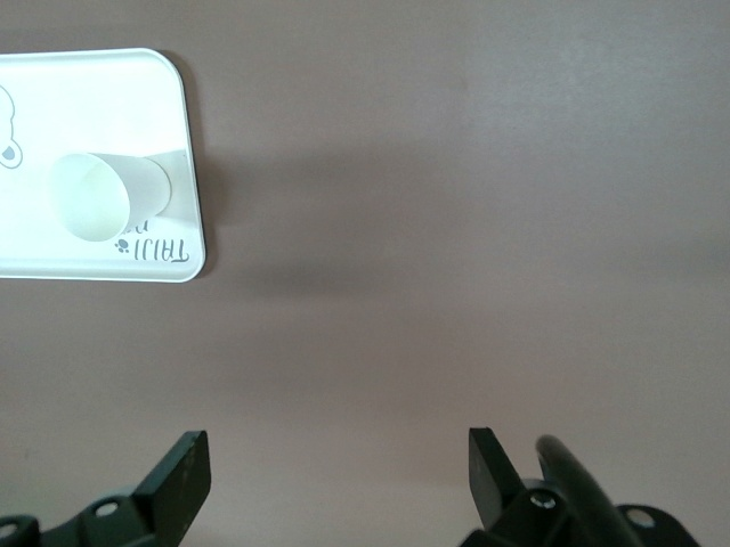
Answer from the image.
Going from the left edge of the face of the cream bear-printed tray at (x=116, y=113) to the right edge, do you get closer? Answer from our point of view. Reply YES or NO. YES
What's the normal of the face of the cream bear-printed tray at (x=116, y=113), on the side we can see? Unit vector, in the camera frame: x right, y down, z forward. x=-0.14, y=0.31, z=-0.94
